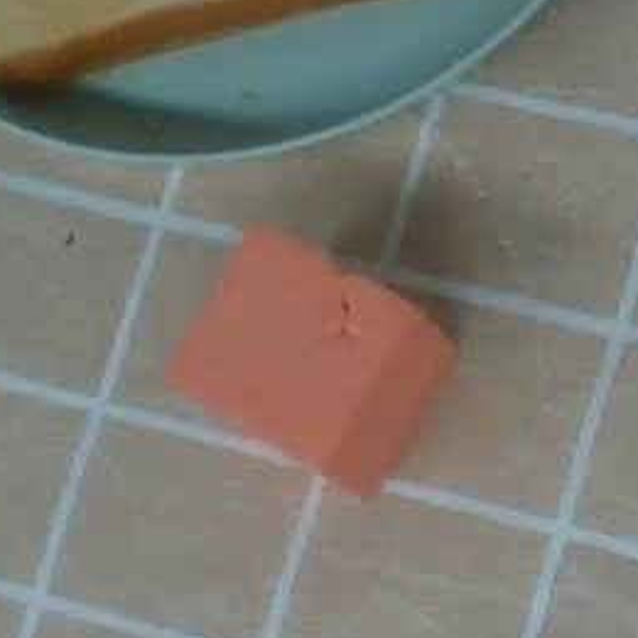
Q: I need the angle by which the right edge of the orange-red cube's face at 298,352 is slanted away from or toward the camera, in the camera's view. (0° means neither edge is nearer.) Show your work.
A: Normal (right, down, forward): (-0.31, -0.22, -0.93)
Result: Toward by 19 degrees.
